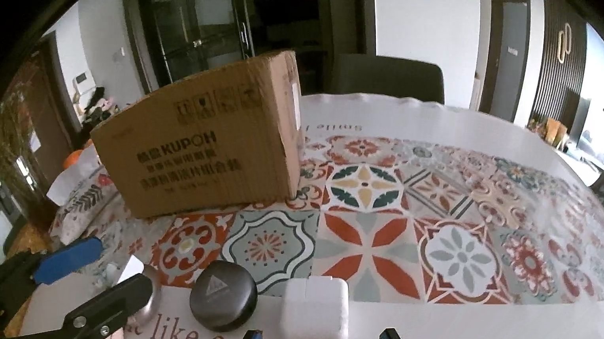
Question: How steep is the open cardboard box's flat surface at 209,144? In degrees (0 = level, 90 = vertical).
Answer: 89°.

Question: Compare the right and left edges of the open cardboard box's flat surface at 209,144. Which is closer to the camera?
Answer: The right edge.

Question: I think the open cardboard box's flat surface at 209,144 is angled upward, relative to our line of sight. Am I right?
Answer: No.

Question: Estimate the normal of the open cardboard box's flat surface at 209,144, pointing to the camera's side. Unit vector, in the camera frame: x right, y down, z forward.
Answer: (-0.08, 0.53, -0.84)

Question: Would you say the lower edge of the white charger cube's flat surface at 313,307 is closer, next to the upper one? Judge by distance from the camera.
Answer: Yes.

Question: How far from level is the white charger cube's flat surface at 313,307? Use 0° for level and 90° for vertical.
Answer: 2°.

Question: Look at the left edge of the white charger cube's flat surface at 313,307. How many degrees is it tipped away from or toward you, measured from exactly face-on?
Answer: Away from me by 6°.

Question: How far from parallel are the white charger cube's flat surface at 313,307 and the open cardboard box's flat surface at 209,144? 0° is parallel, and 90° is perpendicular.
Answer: 89°.

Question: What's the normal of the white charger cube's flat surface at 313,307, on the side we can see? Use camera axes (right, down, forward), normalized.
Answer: (-0.12, -0.83, -0.54)

